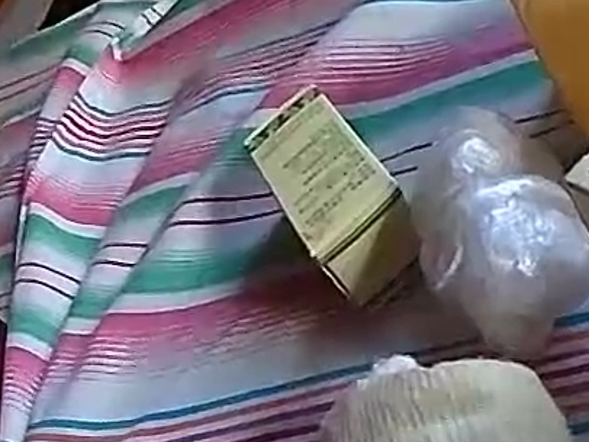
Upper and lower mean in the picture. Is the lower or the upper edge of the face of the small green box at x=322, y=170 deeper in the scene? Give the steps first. Normal (right, down, forward): x=-0.54, y=-0.61, z=-0.59
Result: the upper edge
